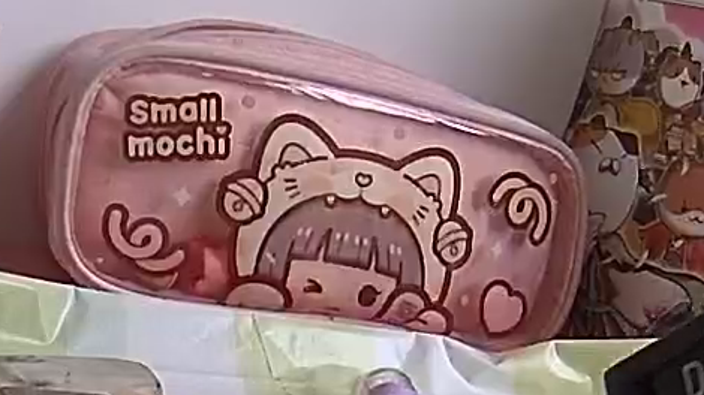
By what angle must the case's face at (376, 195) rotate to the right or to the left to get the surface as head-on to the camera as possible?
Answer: turn it 27° left
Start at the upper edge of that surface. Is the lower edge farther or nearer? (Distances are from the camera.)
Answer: farther
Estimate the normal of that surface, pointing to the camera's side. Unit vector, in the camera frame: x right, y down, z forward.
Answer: [0.43, 0.19, -0.88]
